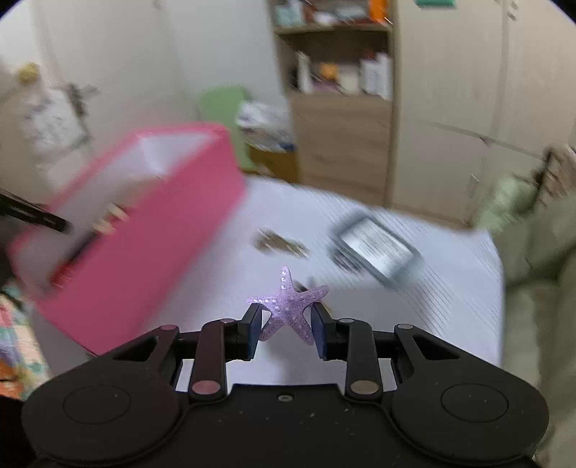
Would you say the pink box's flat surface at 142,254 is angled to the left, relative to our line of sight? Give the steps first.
Normal (right, down, forward): x=0.89, y=0.24, z=-0.39
Result: no

